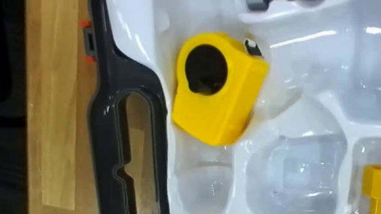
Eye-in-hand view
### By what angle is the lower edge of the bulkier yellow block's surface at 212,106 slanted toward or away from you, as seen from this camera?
Toward me by 1 deg

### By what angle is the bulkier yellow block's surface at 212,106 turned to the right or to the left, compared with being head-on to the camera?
To the left by 29 deg

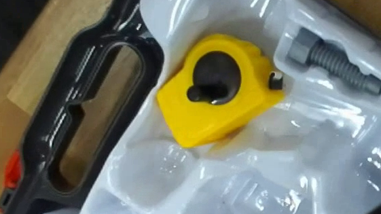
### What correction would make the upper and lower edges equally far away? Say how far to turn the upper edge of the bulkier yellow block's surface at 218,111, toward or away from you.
Turn it away from me by 7 deg

